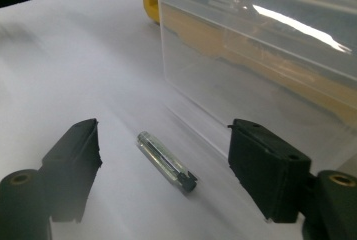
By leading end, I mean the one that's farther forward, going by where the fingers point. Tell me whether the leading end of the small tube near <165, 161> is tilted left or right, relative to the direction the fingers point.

Left.

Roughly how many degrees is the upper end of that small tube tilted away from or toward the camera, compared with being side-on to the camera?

28° away.

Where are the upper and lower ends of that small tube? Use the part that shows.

<139, 134> and <192, 188>

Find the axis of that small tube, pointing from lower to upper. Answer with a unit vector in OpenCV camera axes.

[-0.67, -0.53, 0.52]

